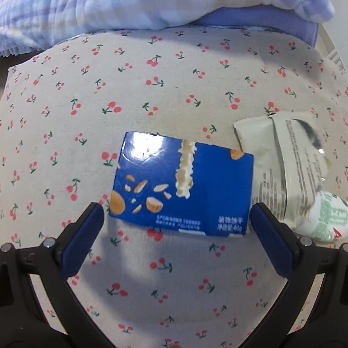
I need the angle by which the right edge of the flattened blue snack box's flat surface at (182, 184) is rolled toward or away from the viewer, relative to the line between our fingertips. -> 1° away
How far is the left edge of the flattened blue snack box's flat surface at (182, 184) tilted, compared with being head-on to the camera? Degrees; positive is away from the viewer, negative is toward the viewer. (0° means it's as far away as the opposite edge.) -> -4
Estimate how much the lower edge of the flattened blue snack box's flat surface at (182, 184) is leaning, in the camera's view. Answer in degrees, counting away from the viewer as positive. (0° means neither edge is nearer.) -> -6
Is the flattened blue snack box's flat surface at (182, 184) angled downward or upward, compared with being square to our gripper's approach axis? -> up
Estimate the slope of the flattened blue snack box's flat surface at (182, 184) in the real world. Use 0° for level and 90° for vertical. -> 0°
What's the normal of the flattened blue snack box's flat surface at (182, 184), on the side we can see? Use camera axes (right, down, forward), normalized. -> (0.01, -0.15, -0.99)
